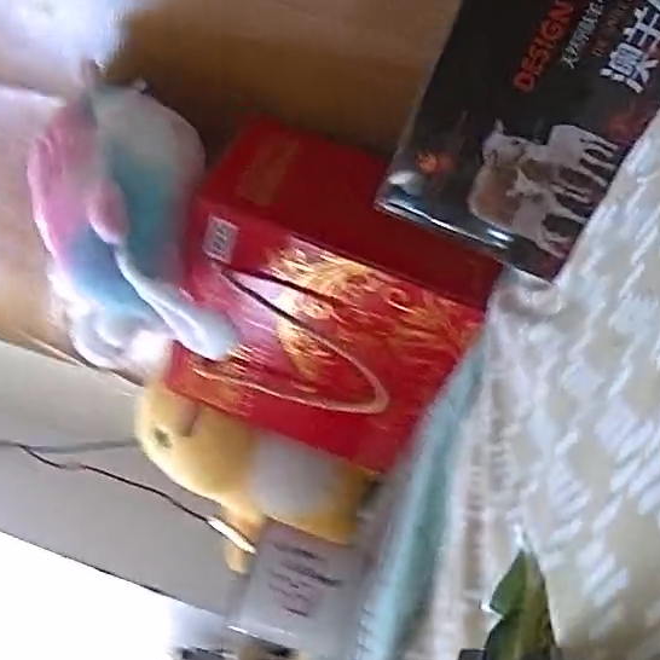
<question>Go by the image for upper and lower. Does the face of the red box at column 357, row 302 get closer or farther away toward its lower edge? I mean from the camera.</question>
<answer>Farther away.</answer>
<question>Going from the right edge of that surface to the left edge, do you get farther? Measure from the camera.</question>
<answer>Yes.</answer>
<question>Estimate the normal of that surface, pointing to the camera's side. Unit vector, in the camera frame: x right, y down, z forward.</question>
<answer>x=-0.28, y=0.69, z=-0.67</answer>
